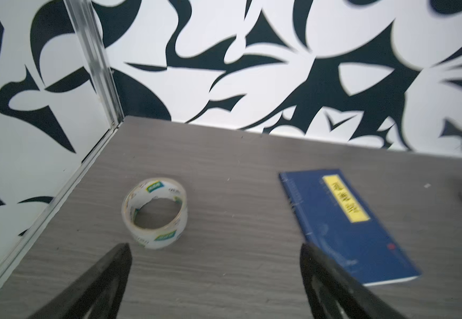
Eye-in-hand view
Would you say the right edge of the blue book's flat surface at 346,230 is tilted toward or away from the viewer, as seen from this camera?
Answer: Away from the viewer
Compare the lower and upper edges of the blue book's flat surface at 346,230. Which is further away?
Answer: The upper edge
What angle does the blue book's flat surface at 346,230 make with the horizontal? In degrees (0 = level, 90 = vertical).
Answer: 5 degrees
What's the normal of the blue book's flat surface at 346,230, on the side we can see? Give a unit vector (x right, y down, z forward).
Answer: (0.07, -0.70, -0.71)
